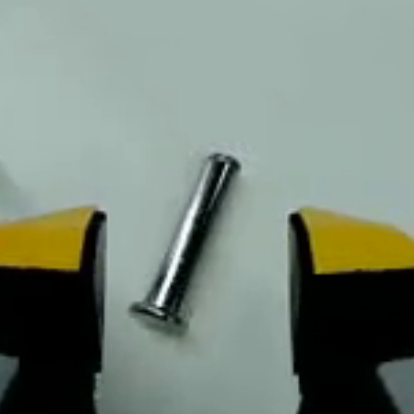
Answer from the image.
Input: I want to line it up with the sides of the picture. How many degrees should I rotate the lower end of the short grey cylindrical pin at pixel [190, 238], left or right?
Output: turn it 22 degrees right
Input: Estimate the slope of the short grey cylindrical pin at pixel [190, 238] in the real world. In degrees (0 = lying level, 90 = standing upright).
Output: 4 degrees
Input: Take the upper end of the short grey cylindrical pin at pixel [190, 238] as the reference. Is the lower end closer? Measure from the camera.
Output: yes
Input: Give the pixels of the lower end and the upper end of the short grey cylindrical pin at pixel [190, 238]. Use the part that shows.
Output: [155, 321] and [224, 153]
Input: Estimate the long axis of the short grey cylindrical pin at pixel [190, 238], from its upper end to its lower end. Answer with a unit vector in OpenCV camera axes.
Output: (-0.32, 0.85, -0.41)
